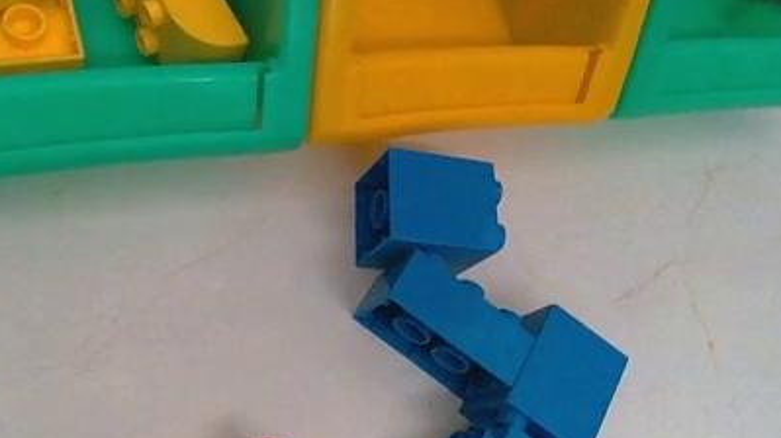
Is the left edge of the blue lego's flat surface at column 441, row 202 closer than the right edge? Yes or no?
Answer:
yes
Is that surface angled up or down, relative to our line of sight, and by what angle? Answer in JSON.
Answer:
{"direction": "up", "degrees": 23}
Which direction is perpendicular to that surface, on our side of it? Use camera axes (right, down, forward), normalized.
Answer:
(0.39, -0.33, -0.86)
